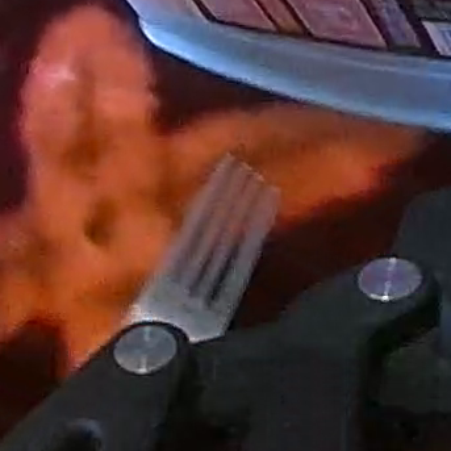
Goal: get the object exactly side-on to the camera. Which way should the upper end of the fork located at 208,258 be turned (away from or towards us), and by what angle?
0°

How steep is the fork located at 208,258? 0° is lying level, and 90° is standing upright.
5°

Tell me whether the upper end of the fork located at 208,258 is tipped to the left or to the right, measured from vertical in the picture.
right

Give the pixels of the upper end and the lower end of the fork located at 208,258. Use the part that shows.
252,168 and 167,348

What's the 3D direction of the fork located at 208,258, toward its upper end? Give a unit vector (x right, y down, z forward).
(0.46, -0.89, 0.05)

